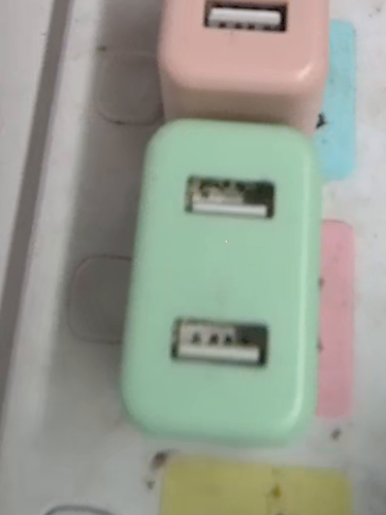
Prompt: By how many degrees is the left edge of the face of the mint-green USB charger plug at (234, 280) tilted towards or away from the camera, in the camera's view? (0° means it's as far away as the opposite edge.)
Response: 2° away

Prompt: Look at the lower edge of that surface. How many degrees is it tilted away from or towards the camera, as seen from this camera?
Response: 7° towards

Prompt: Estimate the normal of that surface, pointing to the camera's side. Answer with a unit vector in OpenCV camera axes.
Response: (-0.09, -0.15, -0.98)

